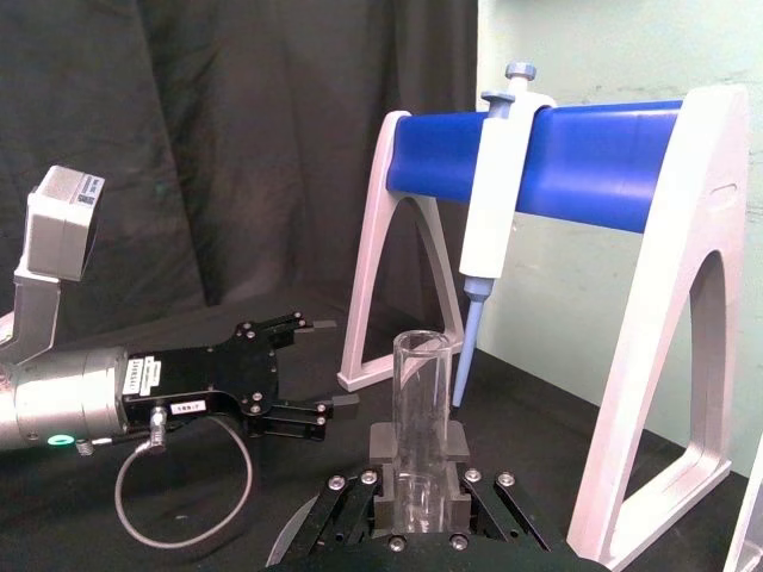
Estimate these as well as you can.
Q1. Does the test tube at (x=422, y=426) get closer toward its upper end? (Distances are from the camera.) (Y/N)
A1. Y

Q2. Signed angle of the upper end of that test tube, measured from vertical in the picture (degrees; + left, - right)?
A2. 0

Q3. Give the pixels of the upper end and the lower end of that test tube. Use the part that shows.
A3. (x=422, y=330) and (x=422, y=532)

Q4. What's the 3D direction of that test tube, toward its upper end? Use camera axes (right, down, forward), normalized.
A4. (-0.02, -0.97, -0.23)

